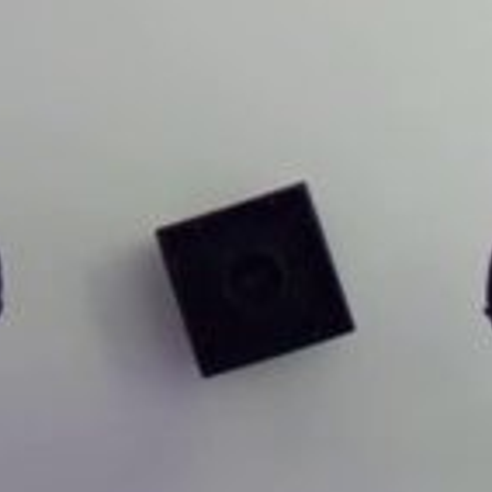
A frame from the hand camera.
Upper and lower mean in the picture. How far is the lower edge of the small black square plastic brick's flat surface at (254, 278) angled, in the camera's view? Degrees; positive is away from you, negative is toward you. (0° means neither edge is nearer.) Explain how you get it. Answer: Normal (right, down, forward): [-0.02, 0.05, -1.00]
Result: 5
